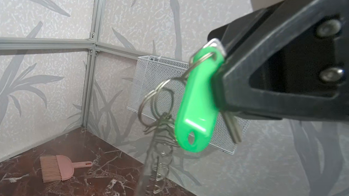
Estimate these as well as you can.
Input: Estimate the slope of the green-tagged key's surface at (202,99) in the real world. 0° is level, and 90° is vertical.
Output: 62°
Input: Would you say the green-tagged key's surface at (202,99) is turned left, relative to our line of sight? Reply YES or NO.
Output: NO
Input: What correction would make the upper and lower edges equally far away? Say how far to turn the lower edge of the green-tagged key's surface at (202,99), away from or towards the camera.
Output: turn it away from the camera by 7°
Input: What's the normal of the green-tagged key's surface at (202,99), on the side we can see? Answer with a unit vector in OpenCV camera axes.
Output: (0.69, -0.10, -0.72)
